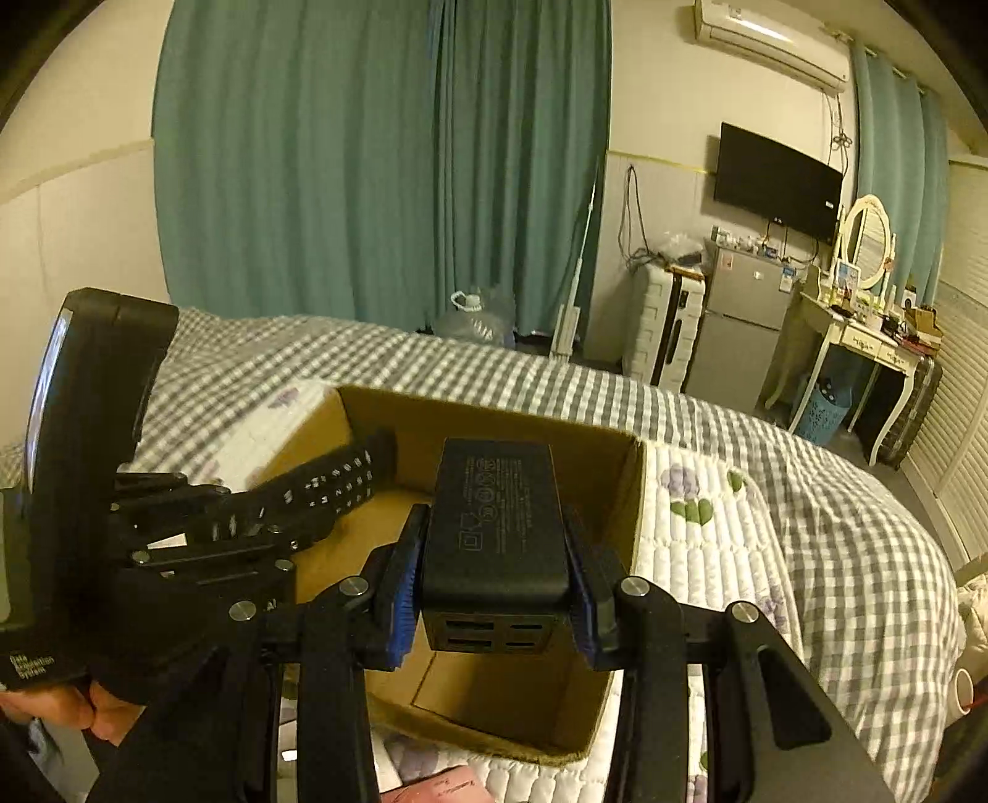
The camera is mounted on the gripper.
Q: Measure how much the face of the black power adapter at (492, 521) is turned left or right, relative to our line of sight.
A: right by 3 degrees
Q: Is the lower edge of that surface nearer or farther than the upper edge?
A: nearer
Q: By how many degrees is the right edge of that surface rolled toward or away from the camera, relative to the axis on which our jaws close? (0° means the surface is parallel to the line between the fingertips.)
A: away from the camera by 2 degrees
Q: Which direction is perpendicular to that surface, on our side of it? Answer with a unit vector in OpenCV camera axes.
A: (0.04, -0.88, -0.47)
